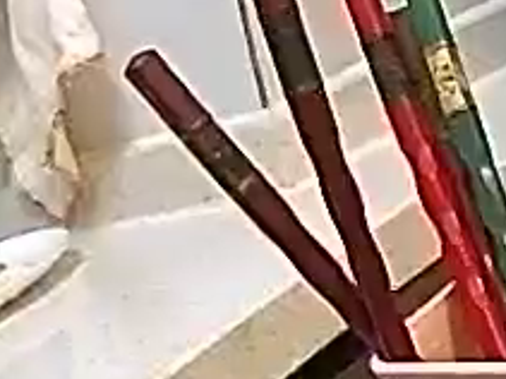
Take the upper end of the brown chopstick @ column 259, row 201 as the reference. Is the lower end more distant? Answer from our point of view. Yes
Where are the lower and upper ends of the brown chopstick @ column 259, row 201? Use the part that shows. column 389, row 346 and column 133, row 56
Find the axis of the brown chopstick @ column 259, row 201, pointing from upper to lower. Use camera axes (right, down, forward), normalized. x=0.65, y=0.71, z=0.26
